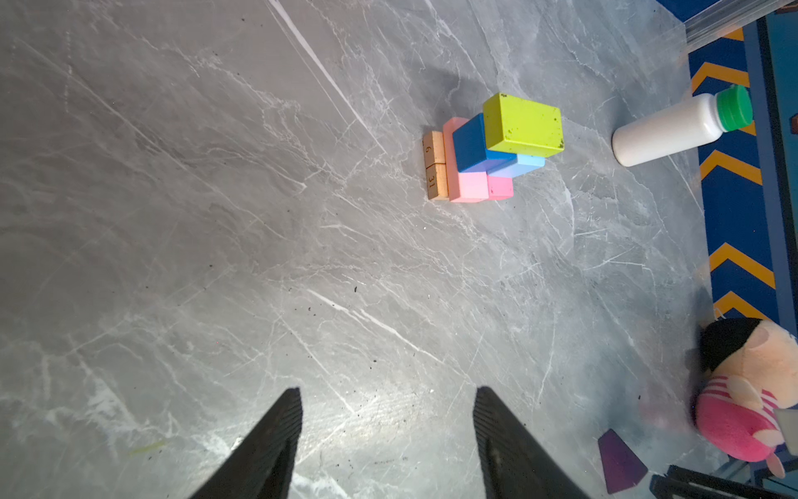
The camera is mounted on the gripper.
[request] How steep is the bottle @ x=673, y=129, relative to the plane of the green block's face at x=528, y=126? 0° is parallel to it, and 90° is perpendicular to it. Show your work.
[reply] Ends: left x=613, y=152; right x=750, y=99
Axis, right to left (right, down, forward): (-0.47, 0.13, 0.87)
Other normal: (0.46, -0.08, -0.89)
Result: 87°
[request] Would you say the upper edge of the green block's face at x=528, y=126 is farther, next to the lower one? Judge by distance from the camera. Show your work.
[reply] Normal (right, down, forward): (0.46, -0.08, -0.89)
Result: yes
